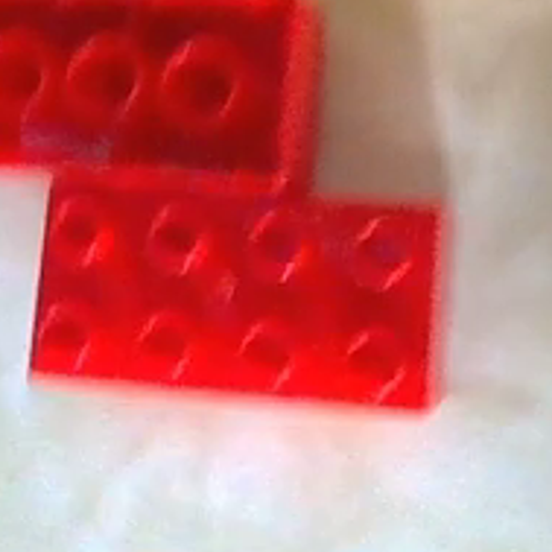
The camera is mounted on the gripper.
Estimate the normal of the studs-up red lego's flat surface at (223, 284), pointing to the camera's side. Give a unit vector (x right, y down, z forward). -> [-0.24, -0.01, -0.97]
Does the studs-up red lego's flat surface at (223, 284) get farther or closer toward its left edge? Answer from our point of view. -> farther
